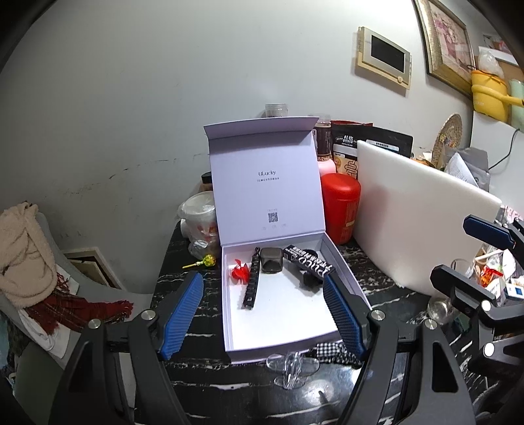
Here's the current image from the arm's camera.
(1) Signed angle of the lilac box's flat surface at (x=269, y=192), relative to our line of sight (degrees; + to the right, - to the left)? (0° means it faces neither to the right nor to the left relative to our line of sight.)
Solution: 7
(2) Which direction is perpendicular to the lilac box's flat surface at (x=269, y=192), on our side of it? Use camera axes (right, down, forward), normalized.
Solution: (0.09, 0.03, -1.00)
